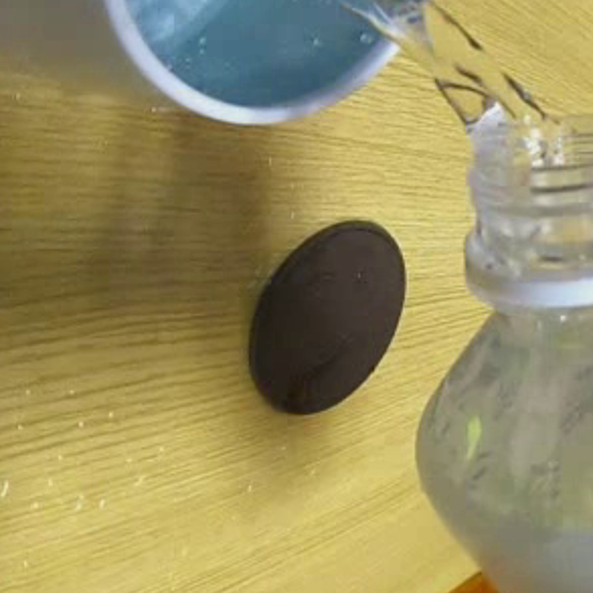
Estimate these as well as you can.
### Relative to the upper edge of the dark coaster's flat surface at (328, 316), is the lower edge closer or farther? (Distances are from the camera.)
farther

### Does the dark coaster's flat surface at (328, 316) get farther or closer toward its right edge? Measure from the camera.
farther

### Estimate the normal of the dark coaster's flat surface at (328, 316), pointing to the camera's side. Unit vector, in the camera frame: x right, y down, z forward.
(0.71, 0.30, -0.64)

